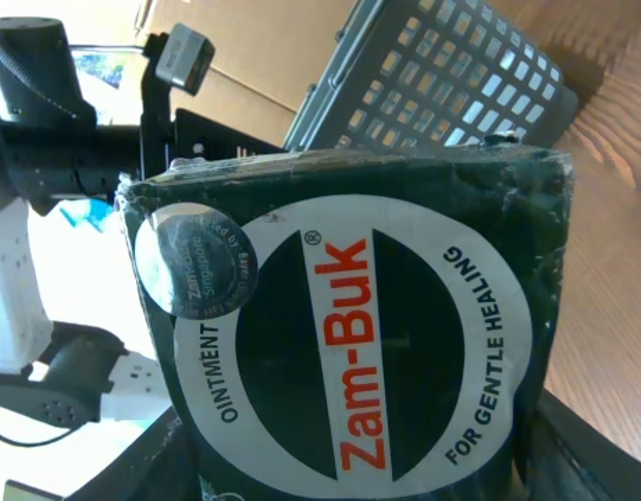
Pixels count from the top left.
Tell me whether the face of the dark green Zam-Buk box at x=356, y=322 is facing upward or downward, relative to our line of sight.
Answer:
down
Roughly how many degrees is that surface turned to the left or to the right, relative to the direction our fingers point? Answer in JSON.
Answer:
{"direction": "right", "degrees": 1}
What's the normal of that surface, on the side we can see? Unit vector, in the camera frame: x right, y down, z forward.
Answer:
x=-0.04, y=0.29, z=-0.96
